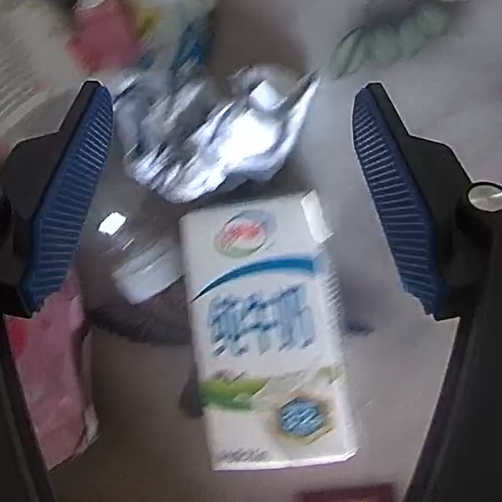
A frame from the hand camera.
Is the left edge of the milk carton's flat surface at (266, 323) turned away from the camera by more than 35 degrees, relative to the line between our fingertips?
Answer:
No.
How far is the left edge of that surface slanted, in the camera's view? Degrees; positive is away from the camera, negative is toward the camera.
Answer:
13
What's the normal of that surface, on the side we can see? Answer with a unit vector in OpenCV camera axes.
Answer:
(-0.25, -0.03, -0.97)
